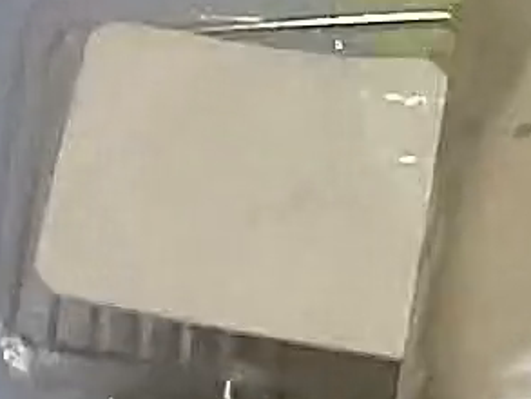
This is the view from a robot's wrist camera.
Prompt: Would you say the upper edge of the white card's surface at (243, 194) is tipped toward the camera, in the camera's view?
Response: no

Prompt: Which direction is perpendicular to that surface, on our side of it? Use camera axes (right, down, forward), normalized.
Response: (0.10, -0.67, -0.74)

